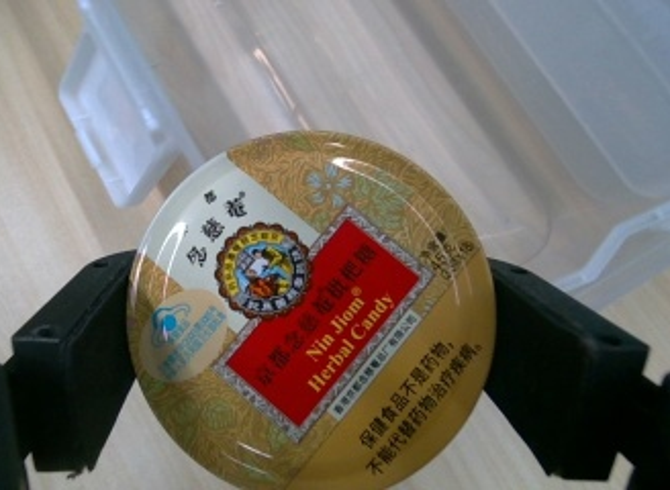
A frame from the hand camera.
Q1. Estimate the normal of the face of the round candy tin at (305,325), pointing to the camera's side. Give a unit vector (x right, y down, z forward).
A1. x=0.15, y=-0.10, z=-0.98

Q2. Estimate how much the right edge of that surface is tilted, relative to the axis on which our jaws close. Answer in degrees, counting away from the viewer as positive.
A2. -2

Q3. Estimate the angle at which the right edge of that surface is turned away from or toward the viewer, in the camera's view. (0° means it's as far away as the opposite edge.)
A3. 5 degrees away

